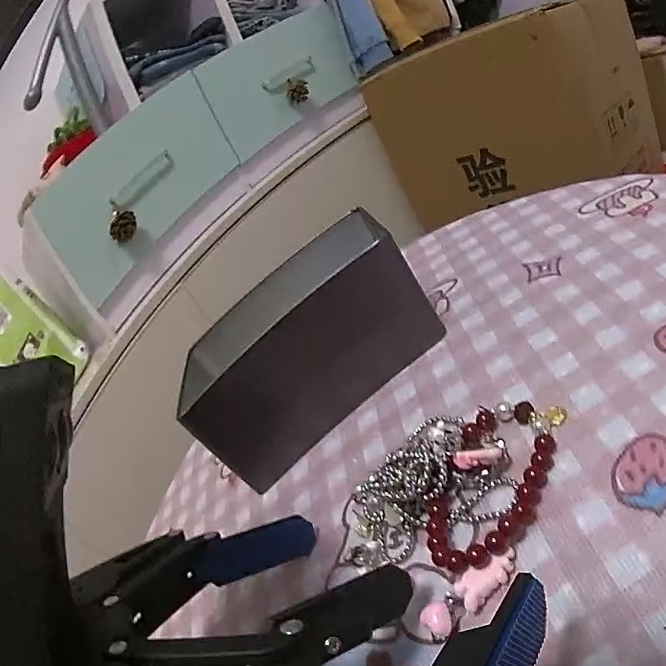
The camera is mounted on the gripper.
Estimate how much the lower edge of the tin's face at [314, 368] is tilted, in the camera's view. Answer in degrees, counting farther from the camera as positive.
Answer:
24
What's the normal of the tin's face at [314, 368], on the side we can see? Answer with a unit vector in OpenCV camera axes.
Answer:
x=0.17, y=0.35, z=-0.92
